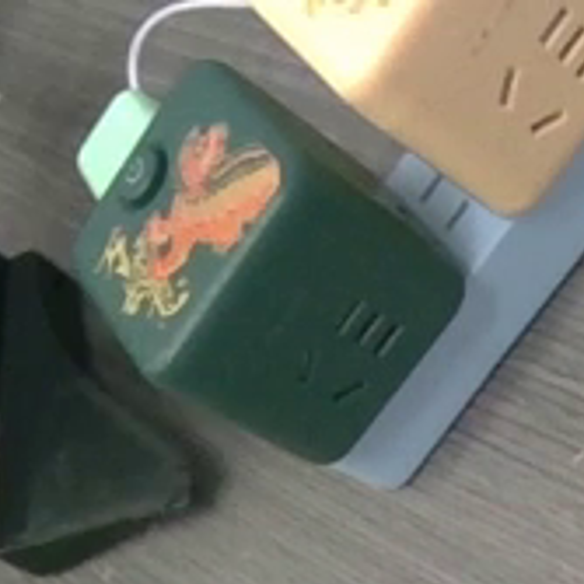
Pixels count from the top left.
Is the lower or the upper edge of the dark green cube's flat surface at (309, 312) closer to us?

the upper edge

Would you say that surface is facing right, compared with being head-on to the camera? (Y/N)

Y

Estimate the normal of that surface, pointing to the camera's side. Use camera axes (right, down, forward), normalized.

x=0.41, y=0.48, z=-0.78

